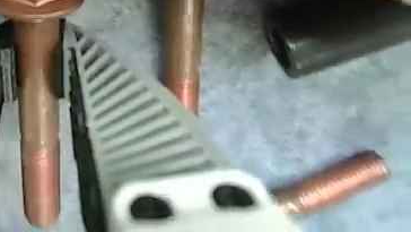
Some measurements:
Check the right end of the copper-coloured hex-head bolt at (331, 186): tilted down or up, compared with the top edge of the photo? Up
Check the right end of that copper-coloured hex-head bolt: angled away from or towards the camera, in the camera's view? Away
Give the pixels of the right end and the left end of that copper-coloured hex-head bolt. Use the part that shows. (384, 161) and (280, 209)
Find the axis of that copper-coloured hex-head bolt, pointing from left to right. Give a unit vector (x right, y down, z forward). (0.90, -0.44, 0.08)
